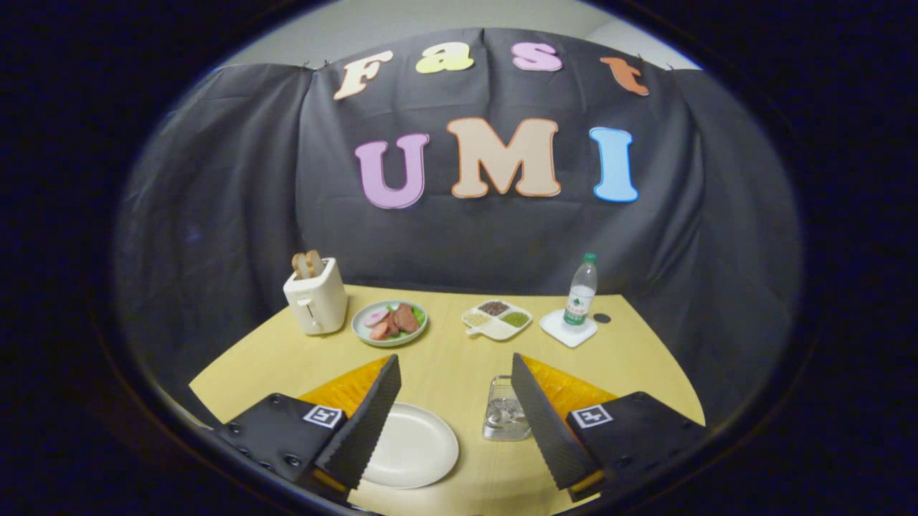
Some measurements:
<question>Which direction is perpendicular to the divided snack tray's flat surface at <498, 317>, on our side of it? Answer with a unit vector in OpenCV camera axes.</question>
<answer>x=-0.06, y=-0.92, z=-0.39</answer>
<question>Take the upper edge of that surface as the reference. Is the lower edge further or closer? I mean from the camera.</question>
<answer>closer</answer>
